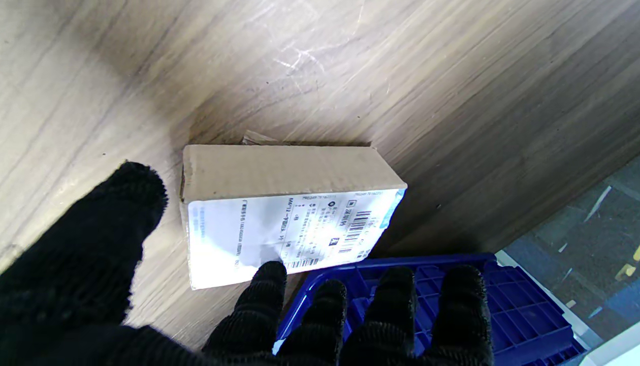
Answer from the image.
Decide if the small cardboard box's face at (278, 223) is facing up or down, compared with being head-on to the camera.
down
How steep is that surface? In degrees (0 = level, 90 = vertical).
2°
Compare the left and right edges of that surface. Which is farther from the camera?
right
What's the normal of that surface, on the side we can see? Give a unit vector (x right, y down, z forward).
[0.35, 0.59, -0.72]
